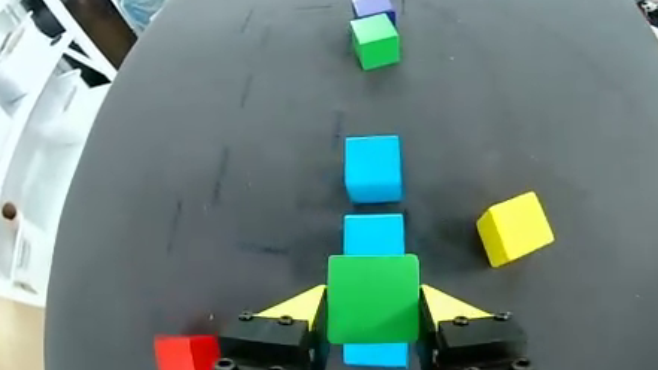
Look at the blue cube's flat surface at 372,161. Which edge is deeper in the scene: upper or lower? The upper edge
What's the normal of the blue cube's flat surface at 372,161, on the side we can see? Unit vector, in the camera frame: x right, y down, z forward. x=-0.18, y=-0.36, z=-0.91
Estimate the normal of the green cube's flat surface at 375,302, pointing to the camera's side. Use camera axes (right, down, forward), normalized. x=-0.22, y=-0.41, z=-0.89
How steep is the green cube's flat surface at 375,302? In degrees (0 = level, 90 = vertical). 3°
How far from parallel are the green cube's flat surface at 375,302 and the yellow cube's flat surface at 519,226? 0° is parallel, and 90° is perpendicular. 2°
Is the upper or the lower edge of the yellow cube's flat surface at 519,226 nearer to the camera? The lower edge
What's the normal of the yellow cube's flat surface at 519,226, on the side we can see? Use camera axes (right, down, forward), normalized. x=-0.20, y=-0.38, z=-0.90
